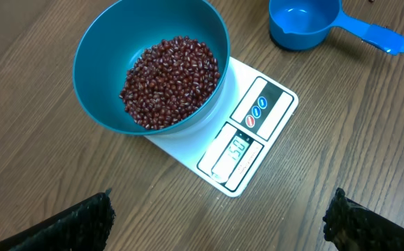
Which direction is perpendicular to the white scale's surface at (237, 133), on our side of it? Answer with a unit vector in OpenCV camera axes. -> (-0.17, -0.21, -0.96)
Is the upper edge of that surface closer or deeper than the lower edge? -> deeper
